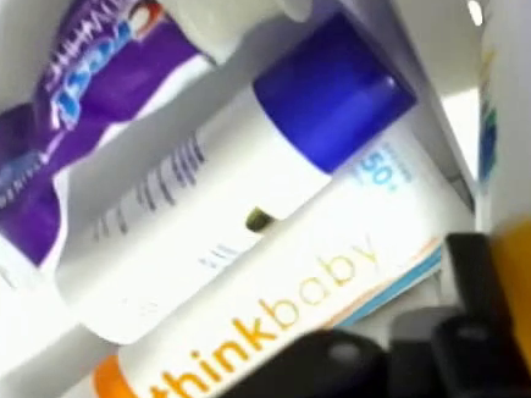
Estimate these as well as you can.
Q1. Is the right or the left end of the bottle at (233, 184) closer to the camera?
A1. the right end

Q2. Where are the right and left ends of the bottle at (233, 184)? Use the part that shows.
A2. (376, 52) and (82, 323)

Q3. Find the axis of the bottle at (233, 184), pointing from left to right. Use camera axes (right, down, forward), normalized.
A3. [0.71, -0.66, -0.26]

